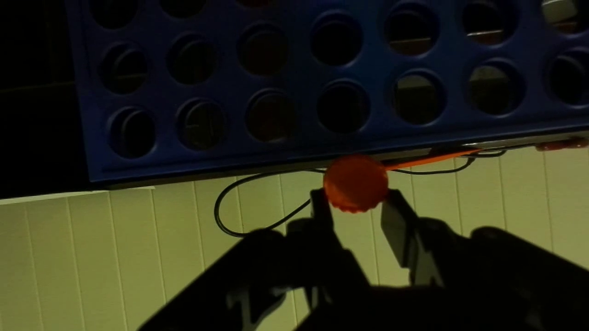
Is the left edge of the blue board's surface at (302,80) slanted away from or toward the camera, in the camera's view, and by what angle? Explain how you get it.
Normal (right, down, forward): x=-0.08, y=0.04, z=-1.00
Result: 3° away from the camera.
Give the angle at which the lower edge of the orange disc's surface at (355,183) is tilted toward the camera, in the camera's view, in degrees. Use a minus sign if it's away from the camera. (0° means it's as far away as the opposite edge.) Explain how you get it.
Normal (right, down, forward): x=-0.02, y=0.03, z=-1.00
Result: -5
